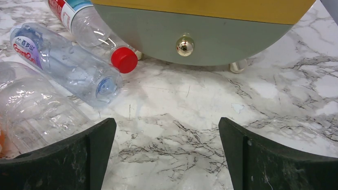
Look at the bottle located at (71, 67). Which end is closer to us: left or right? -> The right end
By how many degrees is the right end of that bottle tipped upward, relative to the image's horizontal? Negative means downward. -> -34
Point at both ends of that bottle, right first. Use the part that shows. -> (115, 97) and (13, 28)
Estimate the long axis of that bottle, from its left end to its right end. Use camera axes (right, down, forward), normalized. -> [0.83, 0.53, -0.18]
